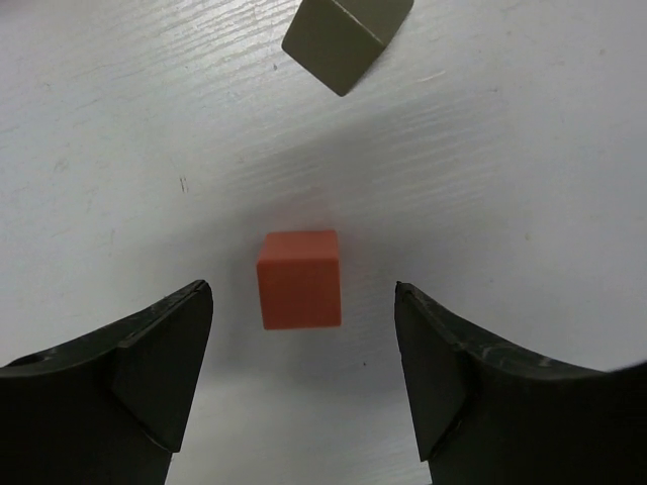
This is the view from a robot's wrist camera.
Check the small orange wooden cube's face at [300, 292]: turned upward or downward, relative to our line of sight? Downward.
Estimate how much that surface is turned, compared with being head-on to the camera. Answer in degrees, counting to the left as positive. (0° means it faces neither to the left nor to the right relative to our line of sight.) 3
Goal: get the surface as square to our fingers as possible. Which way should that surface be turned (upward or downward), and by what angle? Turn it 31° downward.
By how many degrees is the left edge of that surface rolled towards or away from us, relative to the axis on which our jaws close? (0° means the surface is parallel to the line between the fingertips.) 0°.
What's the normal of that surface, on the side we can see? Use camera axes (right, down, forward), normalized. [0.01, 0.32, -0.95]
